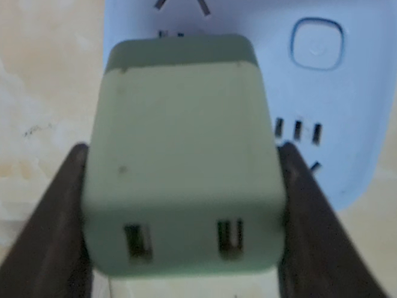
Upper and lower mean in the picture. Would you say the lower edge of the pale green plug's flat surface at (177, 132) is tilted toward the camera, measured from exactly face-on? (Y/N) Y
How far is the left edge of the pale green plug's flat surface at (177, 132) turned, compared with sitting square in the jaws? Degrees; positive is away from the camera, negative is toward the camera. 5
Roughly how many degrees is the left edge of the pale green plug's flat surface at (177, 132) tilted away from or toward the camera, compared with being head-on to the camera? Away from the camera by 6 degrees
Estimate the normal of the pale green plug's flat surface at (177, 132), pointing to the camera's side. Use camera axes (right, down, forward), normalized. [-0.05, -0.59, -0.80]
